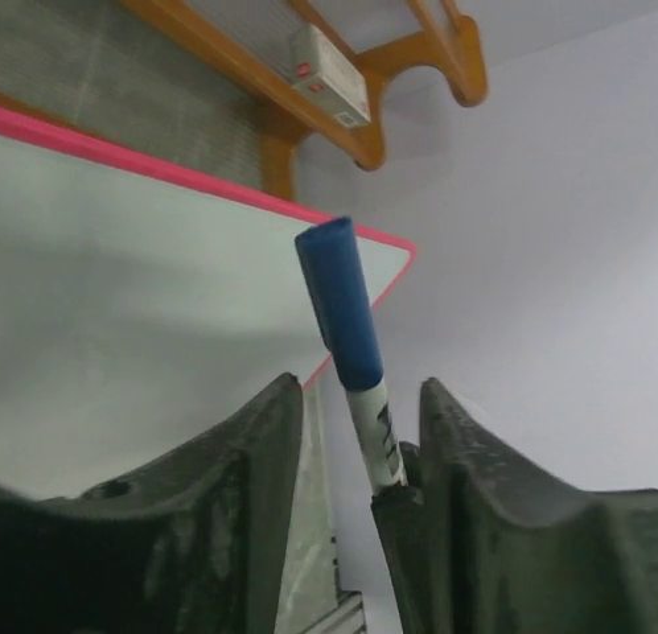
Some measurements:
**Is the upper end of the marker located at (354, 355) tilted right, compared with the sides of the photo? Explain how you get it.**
Ends: upper (318, 223); lower (392, 489)
Result: No.

